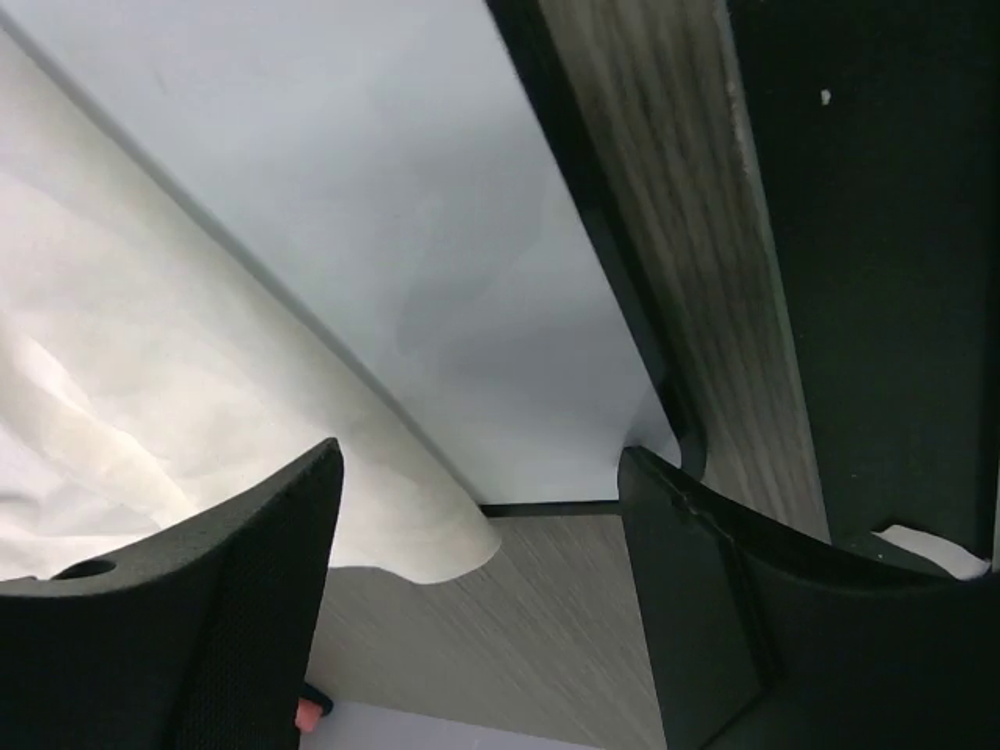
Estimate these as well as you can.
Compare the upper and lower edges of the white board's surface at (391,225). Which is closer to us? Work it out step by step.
Normal (right, down, forward): (-0.27, 0.70, -0.67)
Result: upper
